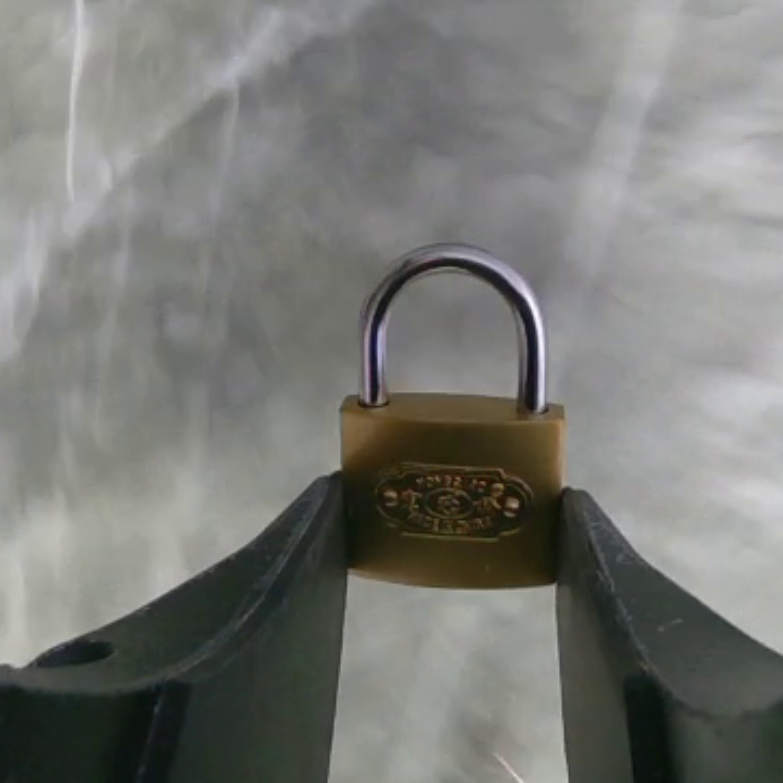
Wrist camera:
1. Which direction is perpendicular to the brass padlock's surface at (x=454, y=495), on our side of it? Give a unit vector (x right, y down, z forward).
[-0.12, 0.32, -0.94]
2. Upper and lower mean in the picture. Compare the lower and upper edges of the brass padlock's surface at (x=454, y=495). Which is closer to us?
upper
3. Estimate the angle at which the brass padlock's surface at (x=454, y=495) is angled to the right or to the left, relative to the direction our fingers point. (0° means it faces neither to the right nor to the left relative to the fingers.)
0 degrees
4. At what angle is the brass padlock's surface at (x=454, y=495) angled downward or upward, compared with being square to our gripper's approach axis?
31 degrees up
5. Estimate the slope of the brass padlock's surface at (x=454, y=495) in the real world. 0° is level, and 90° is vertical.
24 degrees
